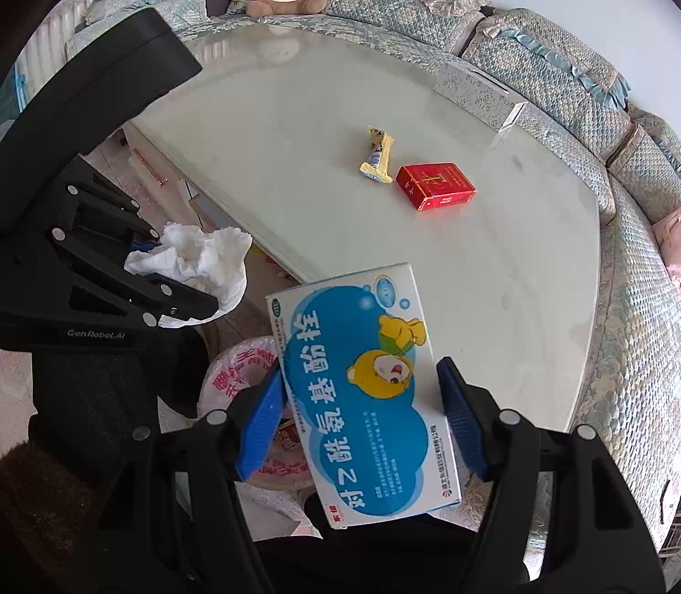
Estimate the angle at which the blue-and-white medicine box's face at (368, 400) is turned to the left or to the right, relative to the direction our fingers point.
0 degrees
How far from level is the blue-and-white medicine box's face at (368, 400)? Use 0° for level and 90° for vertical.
19 degrees
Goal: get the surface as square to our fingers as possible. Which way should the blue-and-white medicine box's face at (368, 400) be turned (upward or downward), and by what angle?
turn it down by 25 degrees
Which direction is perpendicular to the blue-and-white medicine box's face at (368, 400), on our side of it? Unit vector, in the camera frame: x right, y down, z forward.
[-0.08, -0.16, -0.98]
